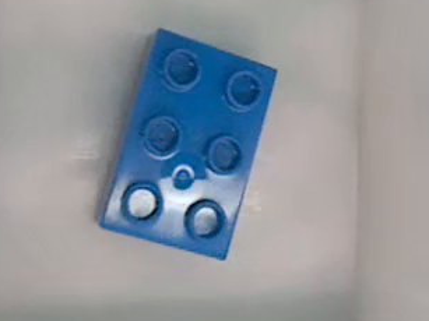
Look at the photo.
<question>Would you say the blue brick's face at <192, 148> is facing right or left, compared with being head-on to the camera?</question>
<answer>right</answer>
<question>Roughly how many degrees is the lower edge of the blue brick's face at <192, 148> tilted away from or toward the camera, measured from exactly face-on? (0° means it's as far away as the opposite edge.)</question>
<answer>toward by 1°</answer>
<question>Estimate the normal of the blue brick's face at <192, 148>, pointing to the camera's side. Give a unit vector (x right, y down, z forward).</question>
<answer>x=0.20, y=0.00, z=-0.98</answer>
